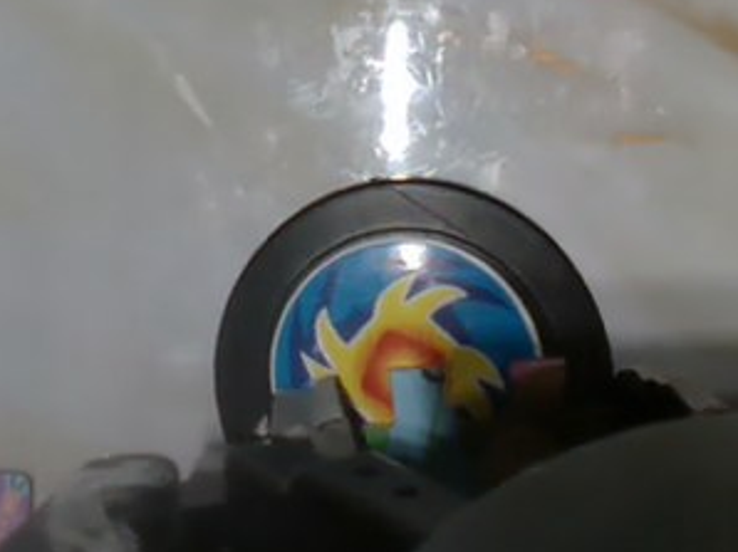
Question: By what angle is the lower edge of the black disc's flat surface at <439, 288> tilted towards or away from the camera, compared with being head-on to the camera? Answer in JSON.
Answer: {"direction": "none", "degrees": 0}

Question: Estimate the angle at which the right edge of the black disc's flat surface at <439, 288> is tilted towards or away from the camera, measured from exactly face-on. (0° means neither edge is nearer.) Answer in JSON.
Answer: {"direction": "none", "degrees": 0}

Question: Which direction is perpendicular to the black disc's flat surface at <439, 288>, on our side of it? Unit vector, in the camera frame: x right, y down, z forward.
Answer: [-0.06, -0.02, -1.00]

